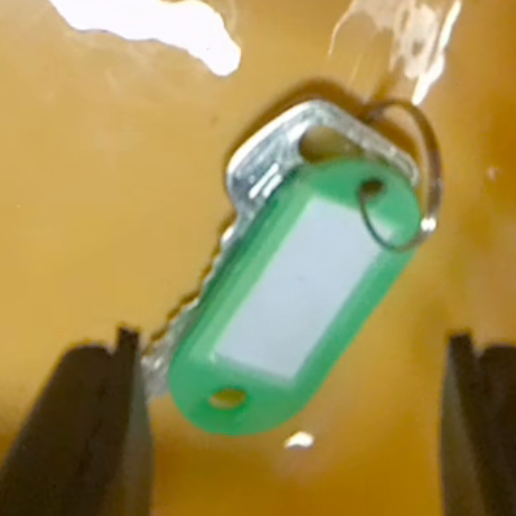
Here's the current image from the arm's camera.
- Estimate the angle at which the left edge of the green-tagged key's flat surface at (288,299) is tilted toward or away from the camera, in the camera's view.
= Toward by 5 degrees.
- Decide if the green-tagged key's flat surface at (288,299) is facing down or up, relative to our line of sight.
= Down.
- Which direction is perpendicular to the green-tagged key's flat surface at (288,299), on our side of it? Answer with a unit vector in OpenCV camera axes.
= (0.04, 0.70, -0.71)
